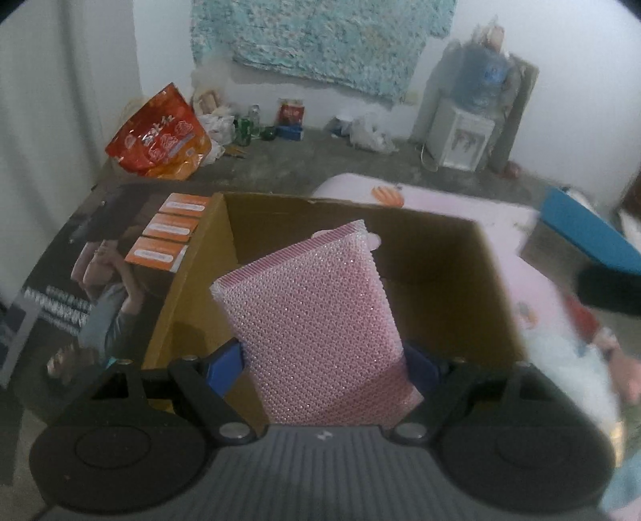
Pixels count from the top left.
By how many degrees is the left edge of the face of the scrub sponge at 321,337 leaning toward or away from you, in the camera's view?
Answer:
Toward by 1 deg
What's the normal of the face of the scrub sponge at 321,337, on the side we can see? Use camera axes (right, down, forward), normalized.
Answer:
x=0.02, y=-0.08, z=-1.00
